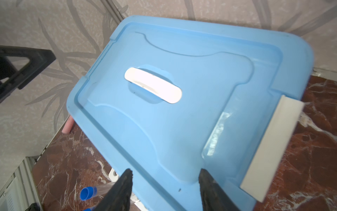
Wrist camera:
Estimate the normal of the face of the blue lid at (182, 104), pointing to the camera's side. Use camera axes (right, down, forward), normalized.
(-0.32, -0.36, -0.88)
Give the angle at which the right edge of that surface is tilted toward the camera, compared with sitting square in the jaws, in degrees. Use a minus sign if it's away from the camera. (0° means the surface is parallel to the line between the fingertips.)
21
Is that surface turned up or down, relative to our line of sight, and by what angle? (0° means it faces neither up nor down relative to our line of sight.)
22° up
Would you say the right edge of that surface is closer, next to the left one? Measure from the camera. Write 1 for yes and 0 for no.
1
